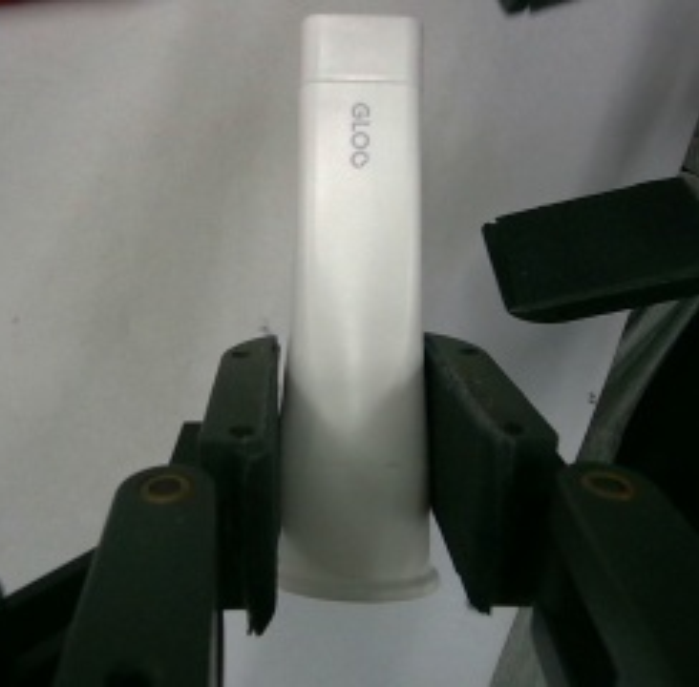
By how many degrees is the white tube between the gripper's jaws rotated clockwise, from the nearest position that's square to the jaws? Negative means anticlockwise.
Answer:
2
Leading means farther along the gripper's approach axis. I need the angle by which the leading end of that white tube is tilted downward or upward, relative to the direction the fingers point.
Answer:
66 degrees up
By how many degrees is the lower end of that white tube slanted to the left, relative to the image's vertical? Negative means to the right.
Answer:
1
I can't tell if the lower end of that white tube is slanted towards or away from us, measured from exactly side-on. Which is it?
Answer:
Towards
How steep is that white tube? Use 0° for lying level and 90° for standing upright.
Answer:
1 degree
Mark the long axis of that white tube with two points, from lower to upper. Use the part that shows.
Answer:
(x=349, y=600) and (x=362, y=16)
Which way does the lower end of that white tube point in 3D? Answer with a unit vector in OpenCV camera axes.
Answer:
(-0.02, 0.99, -0.12)
